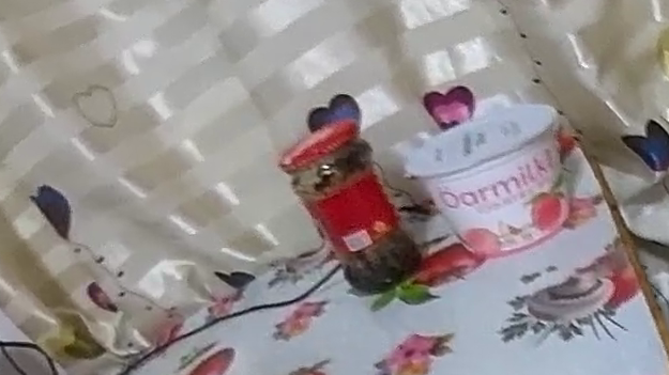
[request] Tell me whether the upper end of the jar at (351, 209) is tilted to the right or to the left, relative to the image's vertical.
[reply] to the left
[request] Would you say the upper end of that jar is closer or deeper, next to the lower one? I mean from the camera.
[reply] closer
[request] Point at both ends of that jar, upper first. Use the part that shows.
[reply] (312, 132) and (392, 288)
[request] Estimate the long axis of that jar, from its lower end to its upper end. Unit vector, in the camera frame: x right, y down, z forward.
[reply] x=-0.45, y=-0.85, z=-0.27
